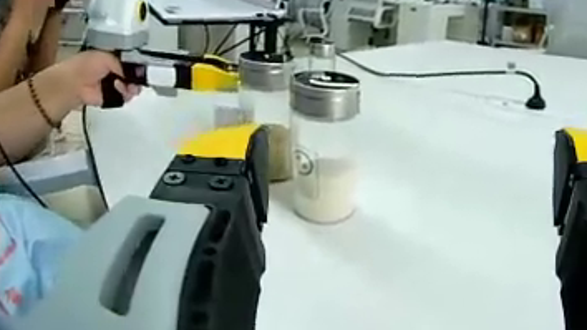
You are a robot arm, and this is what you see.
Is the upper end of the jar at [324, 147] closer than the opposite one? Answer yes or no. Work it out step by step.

Ends: upper [327, 70]; lower [324, 222]
Axis, lower to upper (right, down, forward): (0.01, -0.86, -0.52)
Result: yes

